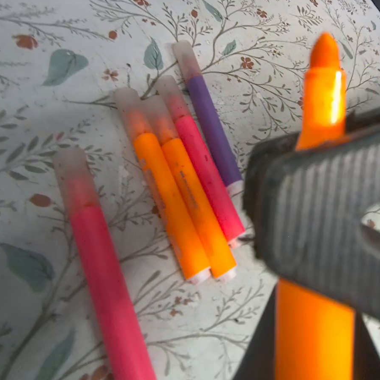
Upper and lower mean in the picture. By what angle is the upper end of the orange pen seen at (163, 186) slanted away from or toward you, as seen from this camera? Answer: away from me by 16 degrees
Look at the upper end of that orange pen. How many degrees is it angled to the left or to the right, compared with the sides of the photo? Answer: to the left by 22 degrees
